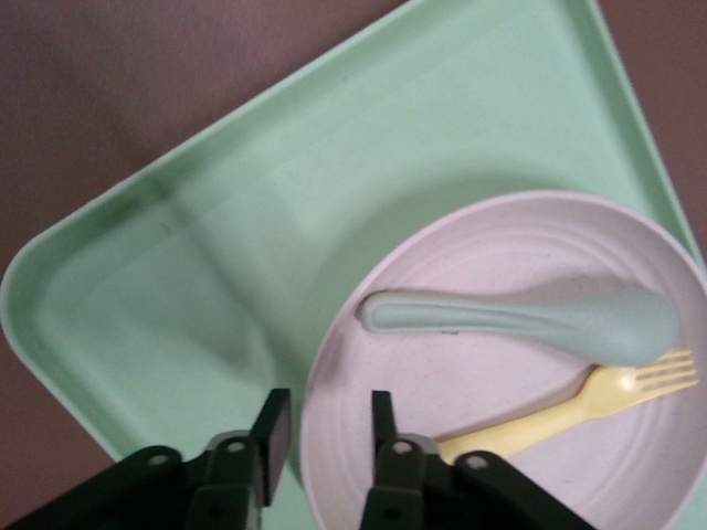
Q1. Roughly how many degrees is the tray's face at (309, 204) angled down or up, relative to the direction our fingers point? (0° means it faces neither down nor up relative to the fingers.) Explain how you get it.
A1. Normal (right, down, forward): (0.17, 0.15, -0.97)
Fingers: (0.01, -0.08, 1.00)
Result: down by 4 degrees

